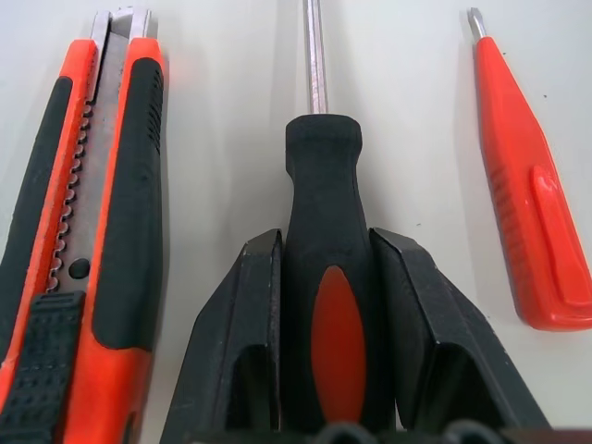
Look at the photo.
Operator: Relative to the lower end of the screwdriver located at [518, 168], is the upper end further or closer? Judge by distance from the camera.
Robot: further
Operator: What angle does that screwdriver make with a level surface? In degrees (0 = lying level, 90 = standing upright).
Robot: 2 degrees
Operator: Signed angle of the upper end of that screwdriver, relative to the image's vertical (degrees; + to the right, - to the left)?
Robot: -15
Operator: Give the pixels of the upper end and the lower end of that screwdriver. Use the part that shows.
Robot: [473, 7] and [562, 330]
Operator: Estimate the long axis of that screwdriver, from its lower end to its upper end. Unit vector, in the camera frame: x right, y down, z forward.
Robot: x=0.05, y=-0.89, z=0.45
